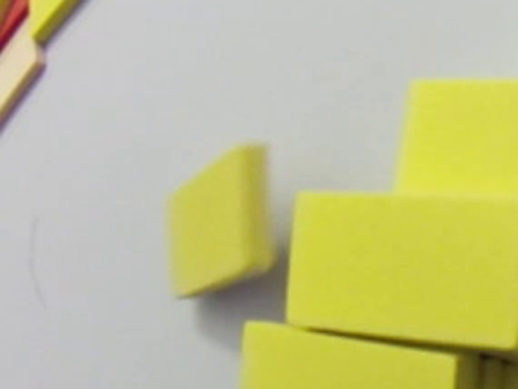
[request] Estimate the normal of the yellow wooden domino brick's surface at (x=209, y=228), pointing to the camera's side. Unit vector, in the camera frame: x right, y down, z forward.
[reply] x=-0.83, y=-0.04, z=-0.55
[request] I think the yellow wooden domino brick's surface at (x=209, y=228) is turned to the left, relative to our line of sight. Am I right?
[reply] Yes
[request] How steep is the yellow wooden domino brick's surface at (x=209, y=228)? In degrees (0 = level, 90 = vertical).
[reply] 16°
